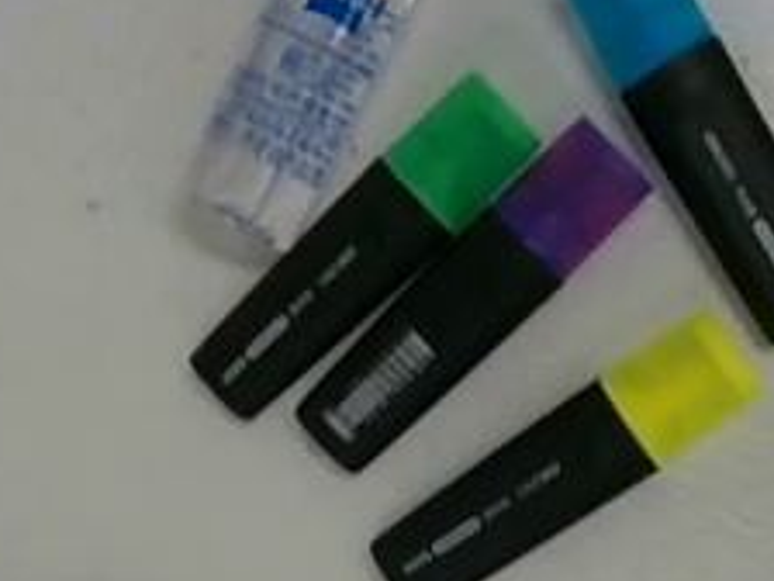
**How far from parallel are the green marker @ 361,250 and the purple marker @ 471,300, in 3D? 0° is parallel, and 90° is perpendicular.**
1°.

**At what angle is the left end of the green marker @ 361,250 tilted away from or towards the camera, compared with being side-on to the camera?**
7° away.

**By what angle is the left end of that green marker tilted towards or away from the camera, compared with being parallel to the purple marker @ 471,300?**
0°.

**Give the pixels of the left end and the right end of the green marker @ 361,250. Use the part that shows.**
215,392 and 510,107

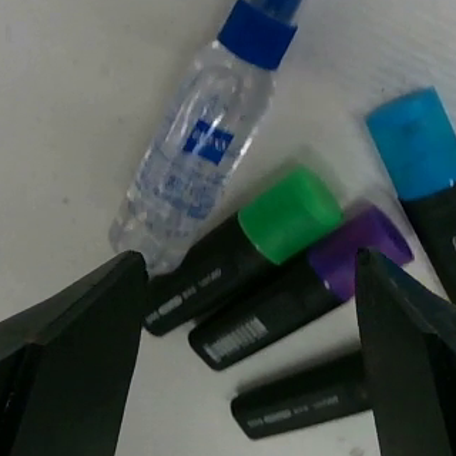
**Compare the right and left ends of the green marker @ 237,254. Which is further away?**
Left.

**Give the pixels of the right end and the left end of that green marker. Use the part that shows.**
328,188 and 142,322

